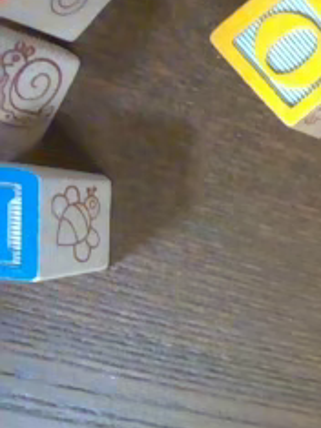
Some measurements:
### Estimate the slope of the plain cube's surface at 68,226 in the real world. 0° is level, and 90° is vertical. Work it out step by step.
Normal (right, down, forward): (0.88, 0.08, -0.46)
Up: (-0.46, 0.04, -0.89)
Result: 90°

